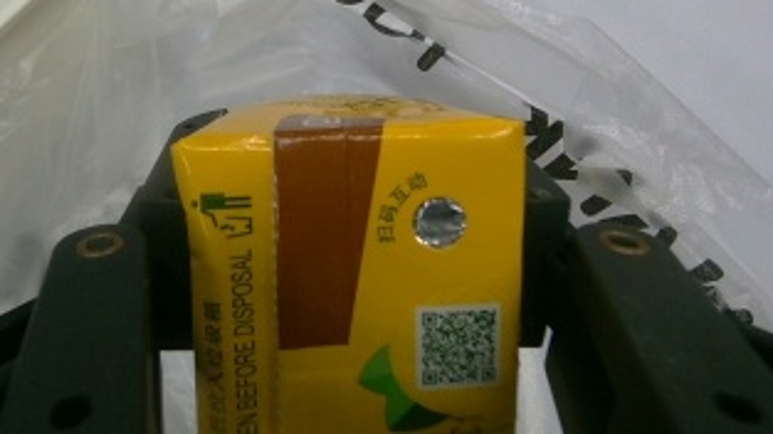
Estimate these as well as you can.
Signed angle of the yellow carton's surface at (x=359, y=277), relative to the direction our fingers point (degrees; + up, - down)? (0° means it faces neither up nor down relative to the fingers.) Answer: 9
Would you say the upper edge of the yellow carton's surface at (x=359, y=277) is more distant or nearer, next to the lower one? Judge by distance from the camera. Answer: Nearer.
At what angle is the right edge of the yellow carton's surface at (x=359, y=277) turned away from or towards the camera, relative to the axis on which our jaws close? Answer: Towards by 1 degree.
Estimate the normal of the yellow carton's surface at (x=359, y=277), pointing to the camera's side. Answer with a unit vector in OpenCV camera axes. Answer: (0.14, 0.29, -0.95)
